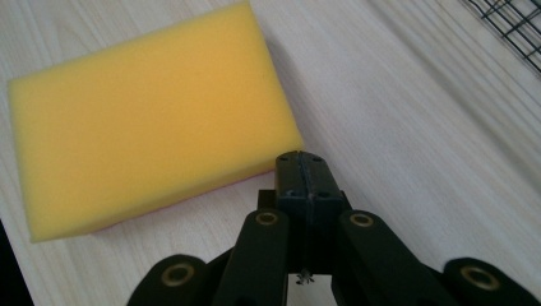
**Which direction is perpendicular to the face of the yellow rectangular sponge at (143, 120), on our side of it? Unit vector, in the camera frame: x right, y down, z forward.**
x=-0.08, y=-0.19, z=-0.98

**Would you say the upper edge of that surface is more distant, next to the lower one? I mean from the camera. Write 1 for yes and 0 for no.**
1

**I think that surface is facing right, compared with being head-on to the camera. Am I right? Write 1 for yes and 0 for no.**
0

